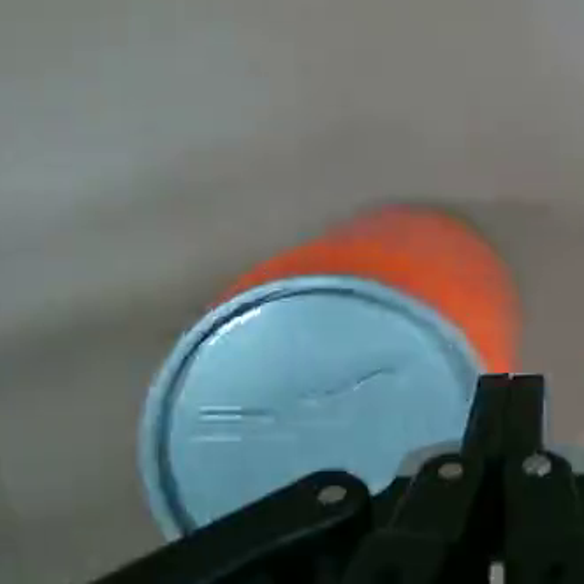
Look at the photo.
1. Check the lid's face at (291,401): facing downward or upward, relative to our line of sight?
Down
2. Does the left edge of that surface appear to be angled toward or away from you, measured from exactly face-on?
Away
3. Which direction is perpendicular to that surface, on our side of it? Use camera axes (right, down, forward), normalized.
[-0.31, 0.28, -0.91]
